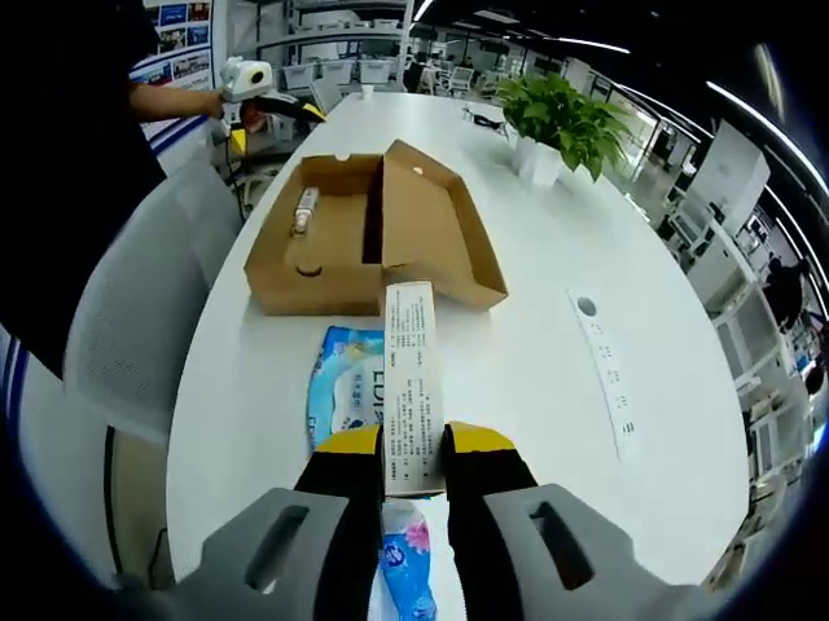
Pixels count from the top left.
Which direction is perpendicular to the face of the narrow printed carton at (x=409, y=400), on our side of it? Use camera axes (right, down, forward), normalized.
x=-0.03, y=-0.61, z=-0.79
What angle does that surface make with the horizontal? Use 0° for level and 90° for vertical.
8°.
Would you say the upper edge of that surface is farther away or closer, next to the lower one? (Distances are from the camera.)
Farther away.
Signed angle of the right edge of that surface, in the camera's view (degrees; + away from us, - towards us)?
-3
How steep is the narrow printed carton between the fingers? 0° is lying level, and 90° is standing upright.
2°.
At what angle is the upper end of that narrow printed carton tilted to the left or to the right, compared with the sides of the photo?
0°.
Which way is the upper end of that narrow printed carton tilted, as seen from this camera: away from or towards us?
Away.
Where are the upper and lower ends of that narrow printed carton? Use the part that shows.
(x=410, y=281) and (x=411, y=498)
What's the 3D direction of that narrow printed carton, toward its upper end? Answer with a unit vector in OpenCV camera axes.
x=-0.01, y=-0.79, z=0.61
